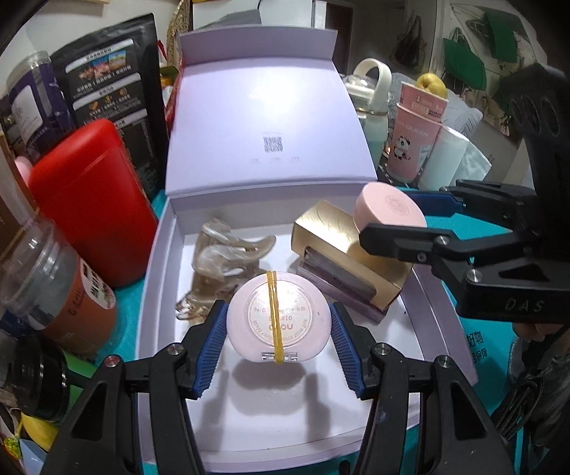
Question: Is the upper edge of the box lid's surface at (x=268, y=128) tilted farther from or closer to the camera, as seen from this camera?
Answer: farther

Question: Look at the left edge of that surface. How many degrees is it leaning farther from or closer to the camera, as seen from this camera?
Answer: closer by 4 deg

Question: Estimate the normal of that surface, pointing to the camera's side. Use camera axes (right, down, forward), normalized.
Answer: x=0.13, y=-0.19, z=-0.97

